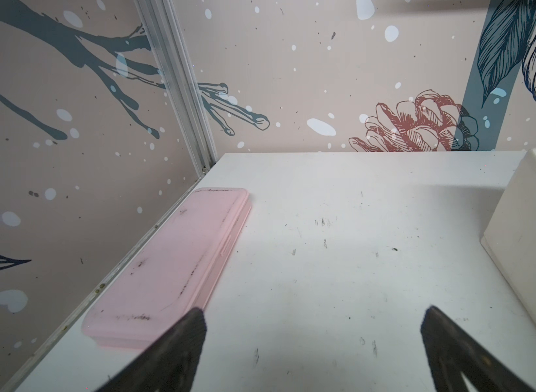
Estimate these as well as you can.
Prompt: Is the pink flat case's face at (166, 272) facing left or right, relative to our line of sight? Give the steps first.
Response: Normal (right, down, forward): [-0.11, -0.81, -0.58]
Result: left

